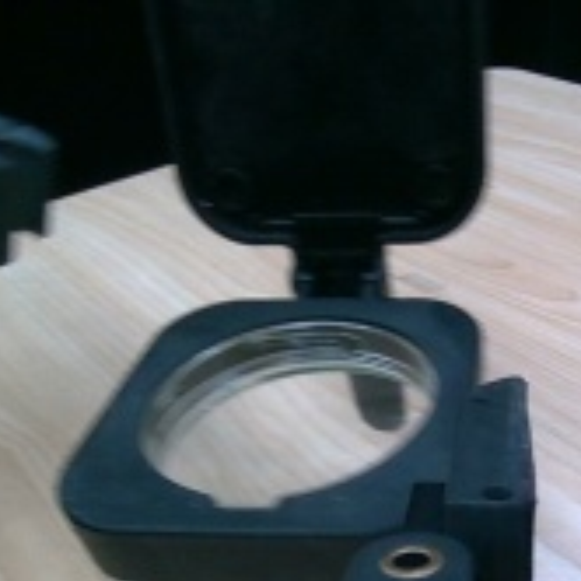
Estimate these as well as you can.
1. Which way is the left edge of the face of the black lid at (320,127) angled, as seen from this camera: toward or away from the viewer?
away
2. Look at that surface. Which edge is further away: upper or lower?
lower
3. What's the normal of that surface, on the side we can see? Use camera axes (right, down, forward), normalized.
(-0.25, 0.33, -0.91)
